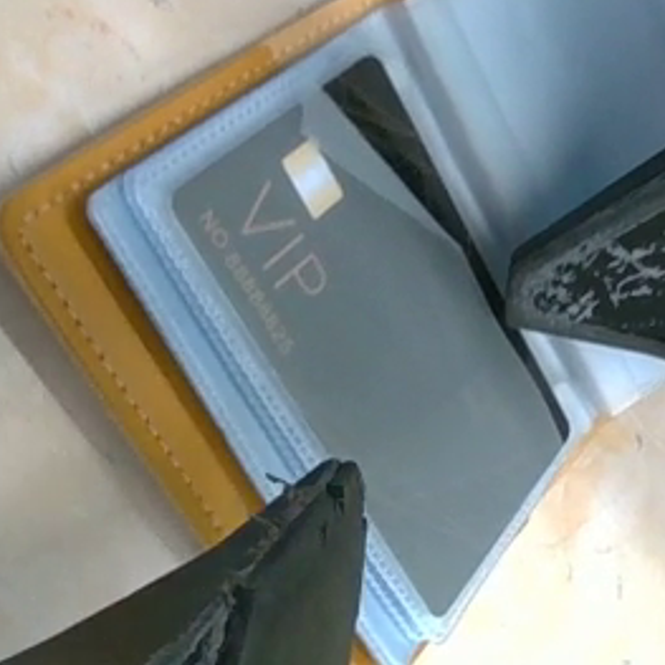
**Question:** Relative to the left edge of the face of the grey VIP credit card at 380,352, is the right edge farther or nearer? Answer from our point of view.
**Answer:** Farther

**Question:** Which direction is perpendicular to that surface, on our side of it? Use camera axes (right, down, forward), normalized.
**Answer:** [0.62, -0.09, -0.78]

